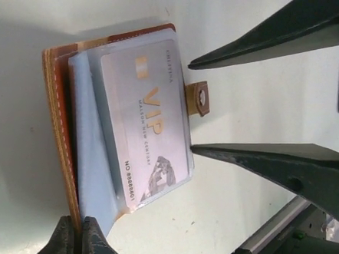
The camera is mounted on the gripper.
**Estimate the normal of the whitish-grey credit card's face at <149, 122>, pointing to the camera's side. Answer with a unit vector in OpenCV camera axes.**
(0.73, 0.01, -0.68)

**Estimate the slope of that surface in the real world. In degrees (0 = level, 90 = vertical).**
4°

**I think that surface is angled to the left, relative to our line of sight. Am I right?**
no

